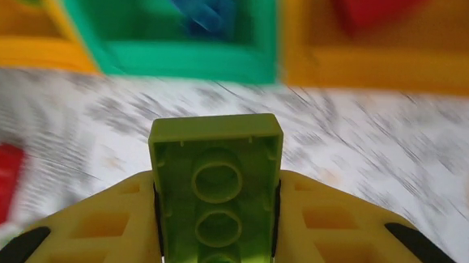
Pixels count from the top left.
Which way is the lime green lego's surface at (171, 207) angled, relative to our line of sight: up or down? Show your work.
Normal (right, down, forward): x=0.07, y=0.42, z=-0.90
Result: Down.
